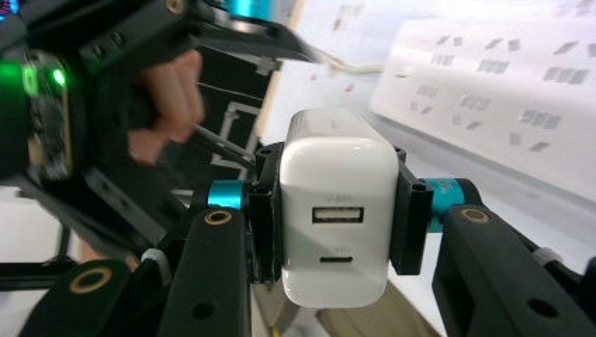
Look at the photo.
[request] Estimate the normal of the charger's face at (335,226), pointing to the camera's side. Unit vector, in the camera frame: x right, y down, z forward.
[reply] [-0.02, 0.29, -0.96]
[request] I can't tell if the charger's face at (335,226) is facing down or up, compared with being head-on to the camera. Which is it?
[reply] Down
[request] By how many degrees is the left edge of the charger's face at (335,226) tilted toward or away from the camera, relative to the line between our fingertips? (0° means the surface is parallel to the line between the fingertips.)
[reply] 1° away from the camera
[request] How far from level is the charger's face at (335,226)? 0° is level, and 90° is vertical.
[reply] 63°
